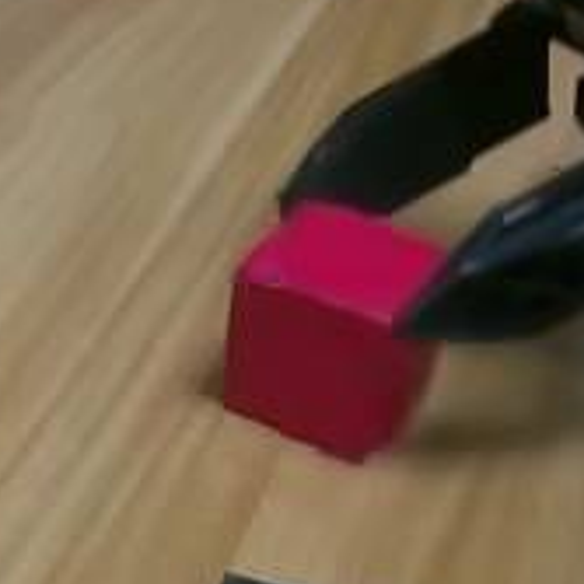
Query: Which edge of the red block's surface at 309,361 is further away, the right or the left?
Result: left
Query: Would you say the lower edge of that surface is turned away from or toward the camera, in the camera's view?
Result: away
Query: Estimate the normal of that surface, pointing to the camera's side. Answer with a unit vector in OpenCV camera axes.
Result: (-0.47, 0.40, -0.79)
